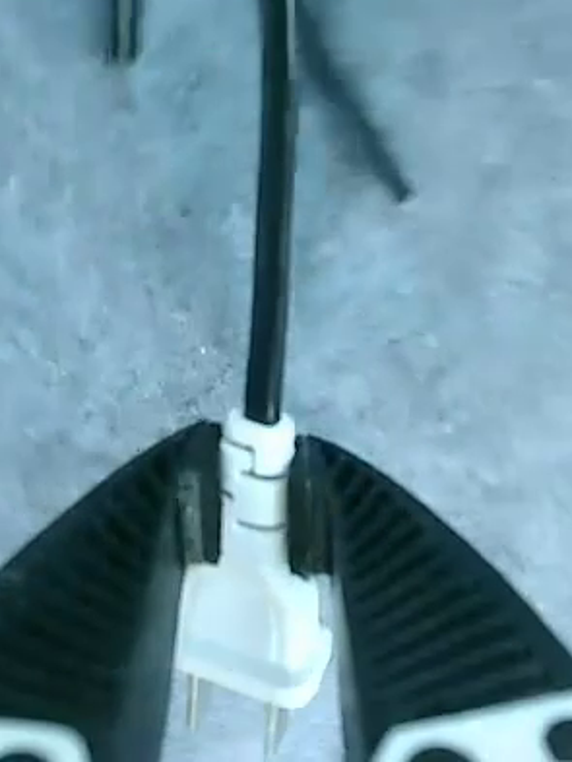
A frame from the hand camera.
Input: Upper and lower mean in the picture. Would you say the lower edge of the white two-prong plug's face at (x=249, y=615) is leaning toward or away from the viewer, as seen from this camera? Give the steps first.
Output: Normal (right, down, forward): x=-0.18, y=0.44, z=-0.88
Result: away
